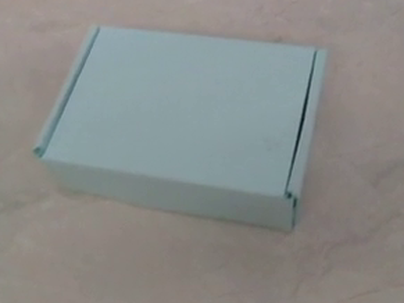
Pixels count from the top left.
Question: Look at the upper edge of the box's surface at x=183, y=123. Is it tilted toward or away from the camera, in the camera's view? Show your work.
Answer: Normal (right, down, forward): x=-0.14, y=-0.51, z=-0.85
Result: away

